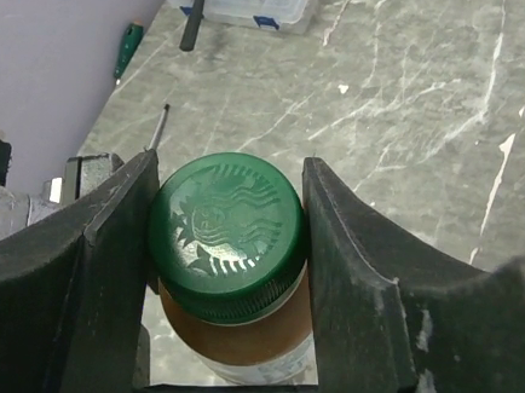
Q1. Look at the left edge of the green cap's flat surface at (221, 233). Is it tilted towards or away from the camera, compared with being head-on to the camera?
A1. Away

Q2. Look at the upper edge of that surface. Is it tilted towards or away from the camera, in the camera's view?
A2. Away

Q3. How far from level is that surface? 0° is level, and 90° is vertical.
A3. 15°

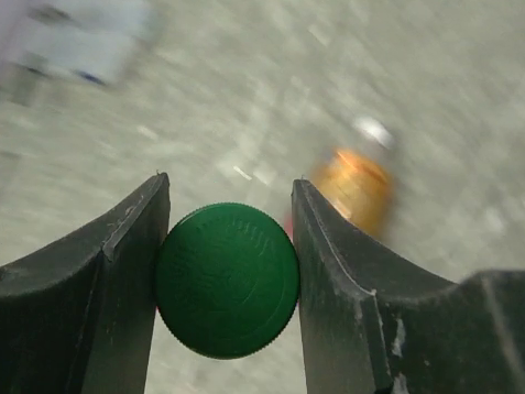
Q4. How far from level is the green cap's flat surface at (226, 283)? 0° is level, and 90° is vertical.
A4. 21°

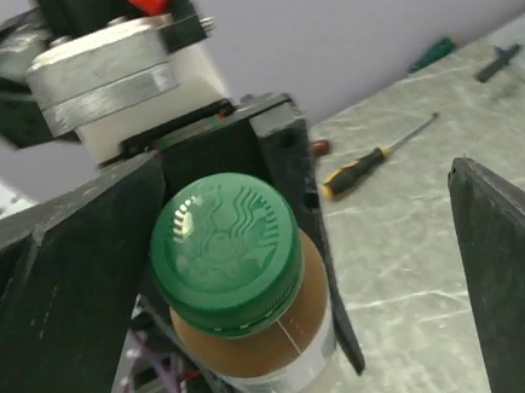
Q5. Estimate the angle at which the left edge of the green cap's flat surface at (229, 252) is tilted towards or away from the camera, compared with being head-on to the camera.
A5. 13° away

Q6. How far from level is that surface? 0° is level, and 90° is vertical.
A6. 24°

